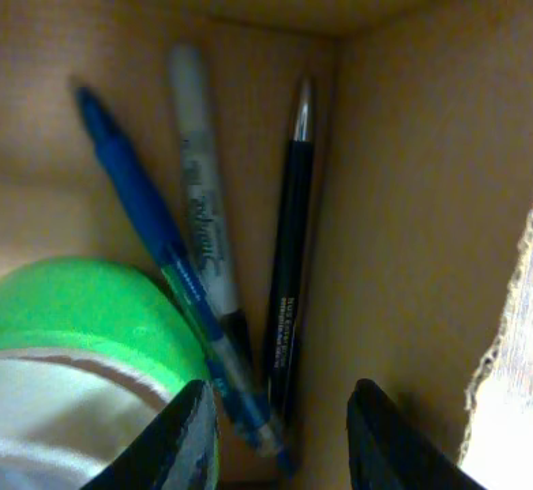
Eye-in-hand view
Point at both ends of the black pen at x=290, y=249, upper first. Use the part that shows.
x=306, y=79 and x=274, y=421
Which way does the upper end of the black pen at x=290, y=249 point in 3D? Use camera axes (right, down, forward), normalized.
x=0.07, y=-0.95, z=-0.29
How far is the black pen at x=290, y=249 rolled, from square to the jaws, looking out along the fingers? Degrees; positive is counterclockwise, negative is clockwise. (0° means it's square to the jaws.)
-5
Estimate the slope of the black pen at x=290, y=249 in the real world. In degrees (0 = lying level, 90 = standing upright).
2 degrees.
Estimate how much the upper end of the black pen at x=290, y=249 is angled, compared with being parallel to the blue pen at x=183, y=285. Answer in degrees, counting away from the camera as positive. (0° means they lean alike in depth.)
-1
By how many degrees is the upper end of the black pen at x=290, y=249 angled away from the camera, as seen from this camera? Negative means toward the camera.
-20
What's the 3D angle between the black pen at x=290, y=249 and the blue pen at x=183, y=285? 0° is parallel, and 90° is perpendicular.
28 degrees.
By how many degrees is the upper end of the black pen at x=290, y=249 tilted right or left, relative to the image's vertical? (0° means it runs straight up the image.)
5 degrees right.
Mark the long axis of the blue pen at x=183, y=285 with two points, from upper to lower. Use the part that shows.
x=80, y=88 and x=285, y=475
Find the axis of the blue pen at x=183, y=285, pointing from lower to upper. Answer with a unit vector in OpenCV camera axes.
x=-0.40, y=-0.88, z=-0.25
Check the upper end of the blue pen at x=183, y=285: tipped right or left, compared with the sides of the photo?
Left.
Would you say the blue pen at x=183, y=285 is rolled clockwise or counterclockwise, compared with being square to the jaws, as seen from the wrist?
Counterclockwise.
